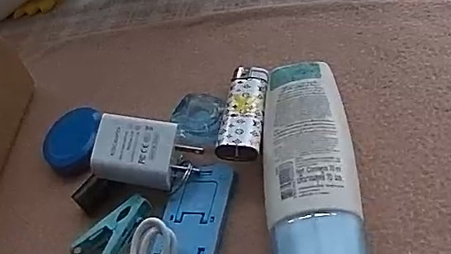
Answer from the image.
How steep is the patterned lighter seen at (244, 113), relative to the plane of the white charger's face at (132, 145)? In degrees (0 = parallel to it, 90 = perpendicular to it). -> 25 deg
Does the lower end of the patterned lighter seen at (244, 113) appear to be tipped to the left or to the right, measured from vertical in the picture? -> Left
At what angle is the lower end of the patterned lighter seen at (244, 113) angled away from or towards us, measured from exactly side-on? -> 53 deg towards
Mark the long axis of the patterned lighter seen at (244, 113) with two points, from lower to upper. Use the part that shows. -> (235, 161) and (252, 65)
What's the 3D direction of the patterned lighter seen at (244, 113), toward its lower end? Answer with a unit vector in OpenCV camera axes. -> [-0.13, 0.62, -0.77]
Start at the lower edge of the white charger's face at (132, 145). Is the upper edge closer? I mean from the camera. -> Nope
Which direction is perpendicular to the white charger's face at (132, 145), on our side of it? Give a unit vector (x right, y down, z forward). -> [-0.01, -0.43, -0.90]
